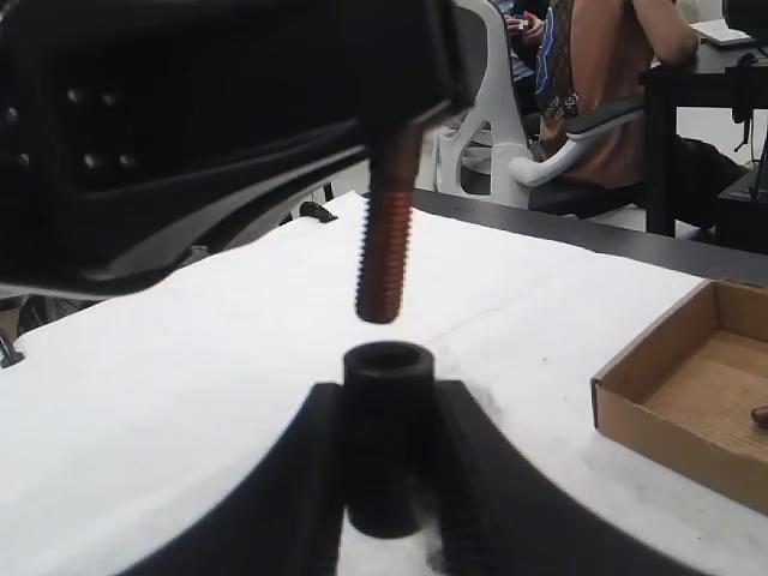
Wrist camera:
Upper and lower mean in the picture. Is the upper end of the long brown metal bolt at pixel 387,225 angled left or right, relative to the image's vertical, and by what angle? 6° right
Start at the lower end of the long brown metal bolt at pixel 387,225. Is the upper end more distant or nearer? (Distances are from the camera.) Nearer
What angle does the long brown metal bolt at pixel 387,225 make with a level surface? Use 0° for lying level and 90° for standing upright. 70°
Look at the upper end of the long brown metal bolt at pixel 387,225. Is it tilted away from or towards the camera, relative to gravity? Away
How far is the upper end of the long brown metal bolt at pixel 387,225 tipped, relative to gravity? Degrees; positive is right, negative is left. 18
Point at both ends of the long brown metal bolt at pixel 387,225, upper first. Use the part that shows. 398,125 and 377,323
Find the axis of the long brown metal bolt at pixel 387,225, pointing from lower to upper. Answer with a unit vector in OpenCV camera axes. (0.10, -0.96, -0.28)
